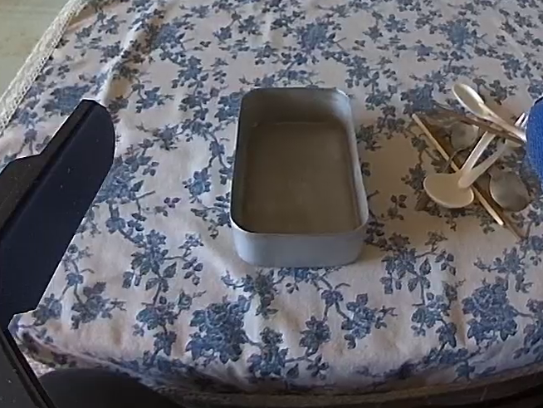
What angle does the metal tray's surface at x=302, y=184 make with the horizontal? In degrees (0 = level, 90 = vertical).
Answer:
1 deg
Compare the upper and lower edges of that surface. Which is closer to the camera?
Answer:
The lower edge
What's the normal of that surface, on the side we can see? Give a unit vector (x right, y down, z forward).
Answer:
x=-0.02, y=-0.62, z=-0.78
